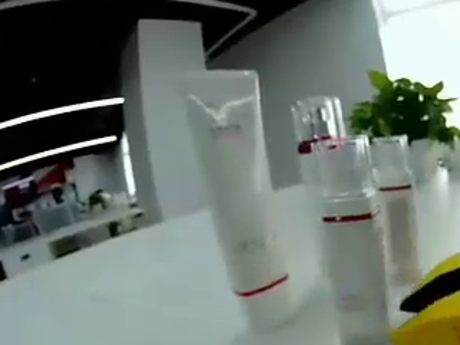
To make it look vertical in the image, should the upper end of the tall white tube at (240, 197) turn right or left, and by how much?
turn it right by 12 degrees
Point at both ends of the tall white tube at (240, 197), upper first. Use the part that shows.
(217, 67) and (271, 326)
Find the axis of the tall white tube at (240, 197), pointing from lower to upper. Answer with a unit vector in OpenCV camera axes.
x=-0.20, y=-0.98, z=0.02
